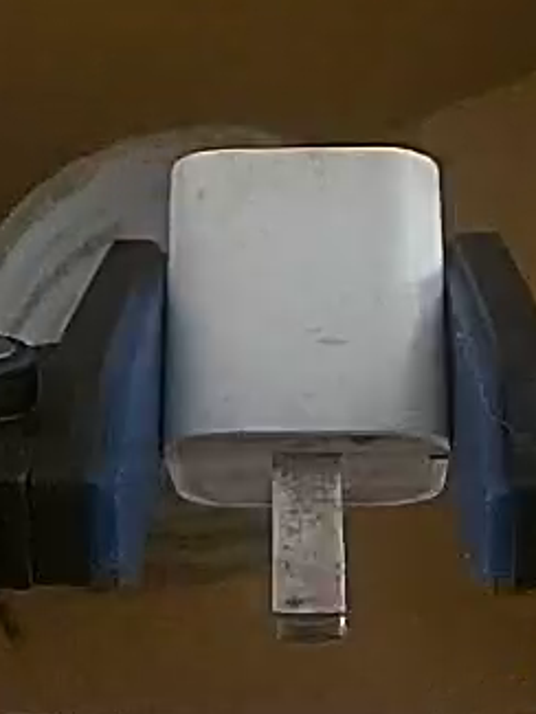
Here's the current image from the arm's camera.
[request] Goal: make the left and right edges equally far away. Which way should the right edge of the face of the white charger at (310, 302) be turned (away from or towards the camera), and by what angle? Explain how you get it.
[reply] Normal (right, down, forward): [-0.10, -0.40, -0.91]
Result: turn it away from the camera by 5°
